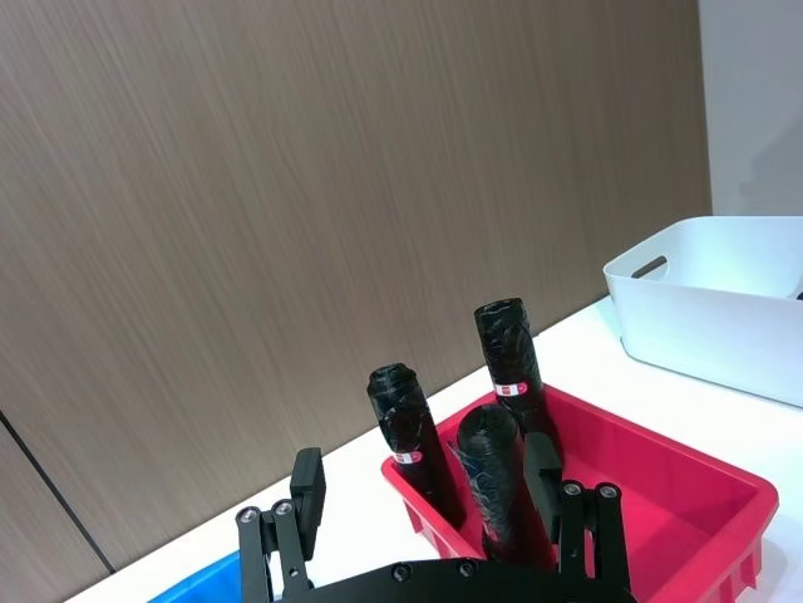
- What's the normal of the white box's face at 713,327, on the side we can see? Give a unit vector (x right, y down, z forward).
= [-0.81, 0.46, -0.36]
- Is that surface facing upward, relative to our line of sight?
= No
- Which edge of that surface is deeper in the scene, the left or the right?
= The left edge
